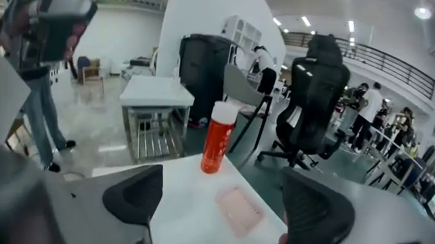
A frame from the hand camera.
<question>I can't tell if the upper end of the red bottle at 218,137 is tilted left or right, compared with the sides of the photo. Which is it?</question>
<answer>right</answer>
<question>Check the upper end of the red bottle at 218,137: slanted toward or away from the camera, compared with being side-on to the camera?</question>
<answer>toward the camera</answer>
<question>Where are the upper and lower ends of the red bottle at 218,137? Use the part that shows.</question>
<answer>228,102 and 207,173</answer>
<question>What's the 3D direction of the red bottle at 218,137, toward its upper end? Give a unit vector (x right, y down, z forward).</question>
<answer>x=0.23, y=-0.86, z=-0.45</answer>
